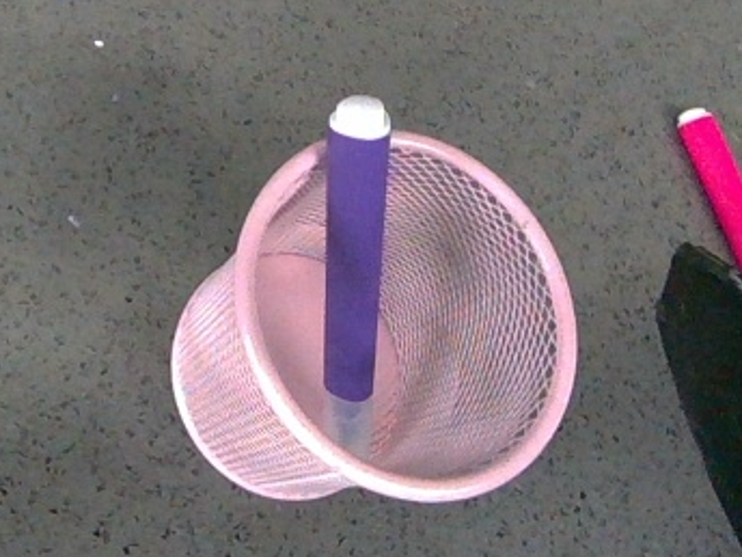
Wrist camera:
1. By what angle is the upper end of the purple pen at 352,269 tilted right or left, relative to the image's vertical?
2° right
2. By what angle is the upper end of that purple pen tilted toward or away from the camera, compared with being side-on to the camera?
39° toward
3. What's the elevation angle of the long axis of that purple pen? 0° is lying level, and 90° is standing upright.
52°
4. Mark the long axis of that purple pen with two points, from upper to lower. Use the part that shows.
358,95 and 346,455
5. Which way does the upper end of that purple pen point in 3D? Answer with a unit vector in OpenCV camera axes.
(0.05, -0.79, -0.61)
